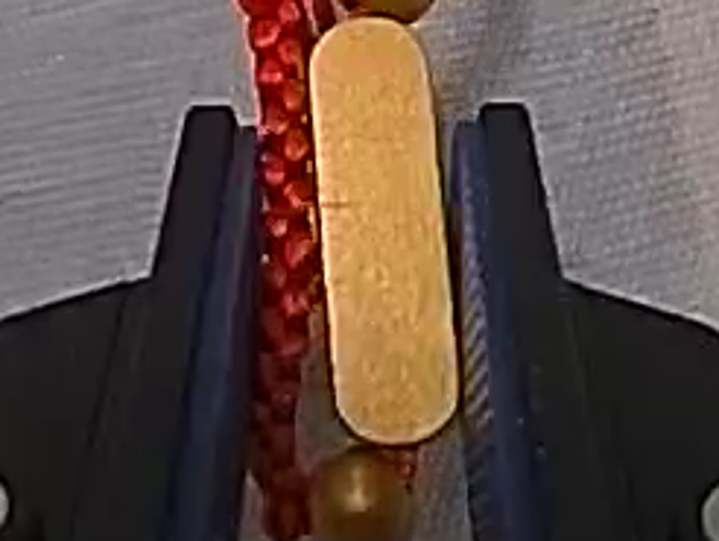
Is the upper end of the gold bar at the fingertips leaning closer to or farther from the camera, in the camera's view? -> farther
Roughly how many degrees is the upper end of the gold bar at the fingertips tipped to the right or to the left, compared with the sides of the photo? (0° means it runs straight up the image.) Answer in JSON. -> {"direction": "left", "degrees": 3}
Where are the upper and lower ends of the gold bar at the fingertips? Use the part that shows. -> (369,15) and (395,447)
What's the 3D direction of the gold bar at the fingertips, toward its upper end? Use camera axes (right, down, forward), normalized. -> (-0.05, -0.94, 0.34)
